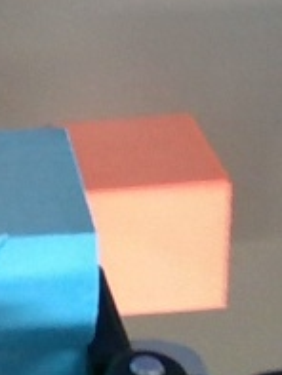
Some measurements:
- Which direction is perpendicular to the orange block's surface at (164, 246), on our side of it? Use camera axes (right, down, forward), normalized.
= (0.16, 0.49, -0.86)
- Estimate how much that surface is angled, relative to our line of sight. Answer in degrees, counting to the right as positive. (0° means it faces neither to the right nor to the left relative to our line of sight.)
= 12
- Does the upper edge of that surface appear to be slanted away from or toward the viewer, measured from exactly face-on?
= toward
